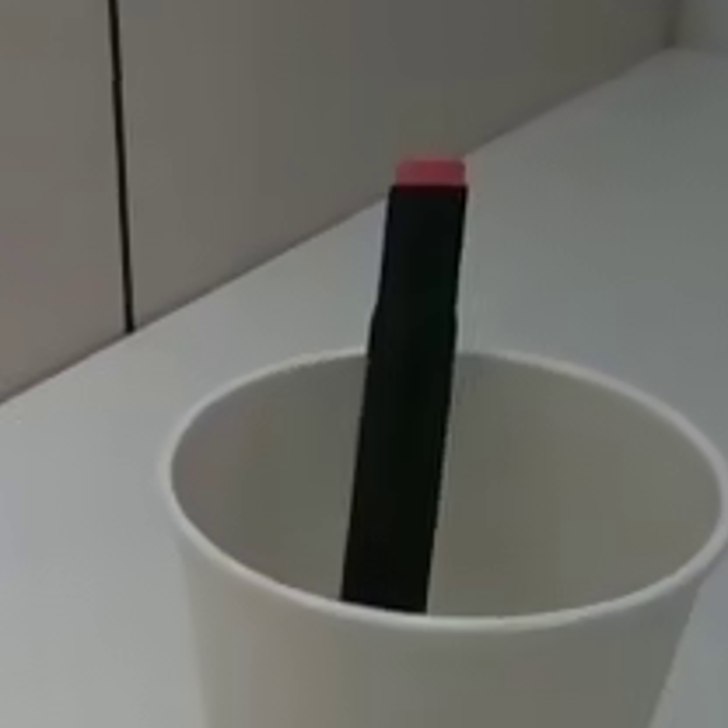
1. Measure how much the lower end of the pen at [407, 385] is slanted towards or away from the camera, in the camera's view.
Away by 4°
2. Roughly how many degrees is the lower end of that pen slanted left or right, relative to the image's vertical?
Left by 6°
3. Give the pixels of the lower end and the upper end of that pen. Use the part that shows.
[385, 606] and [429, 158]
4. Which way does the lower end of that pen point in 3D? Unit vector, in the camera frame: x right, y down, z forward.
[-0.08, 1.00, 0.05]
